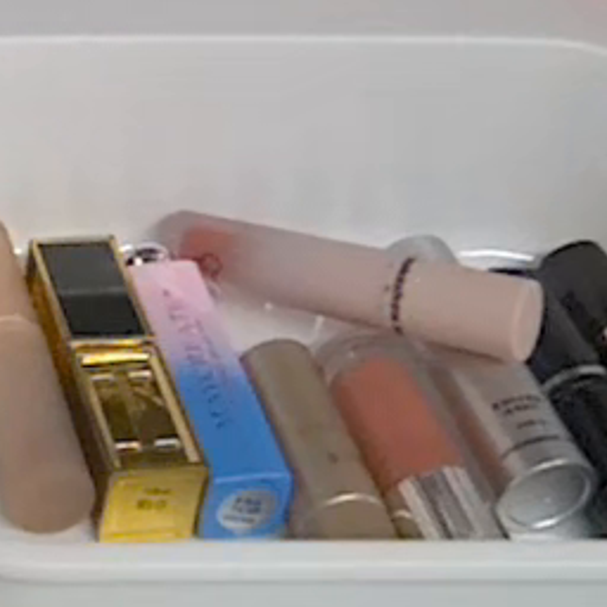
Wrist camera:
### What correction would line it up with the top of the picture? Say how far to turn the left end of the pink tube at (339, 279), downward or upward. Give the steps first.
Ends: left (155, 233); right (538, 330)
Result: Turn it down by 14°

